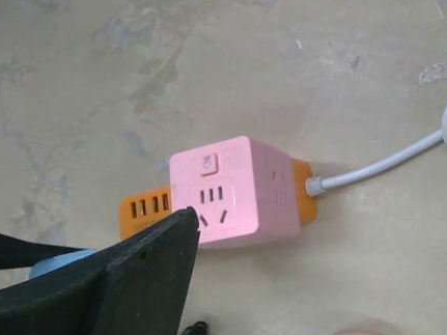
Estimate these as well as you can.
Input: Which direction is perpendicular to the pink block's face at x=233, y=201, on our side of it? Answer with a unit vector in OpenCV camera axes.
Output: x=-0.55, y=-0.15, z=-0.82
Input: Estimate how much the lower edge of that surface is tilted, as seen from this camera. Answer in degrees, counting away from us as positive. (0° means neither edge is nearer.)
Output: -6
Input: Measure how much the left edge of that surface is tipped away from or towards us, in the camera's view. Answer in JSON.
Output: {"direction": "away", "degrees": 32}
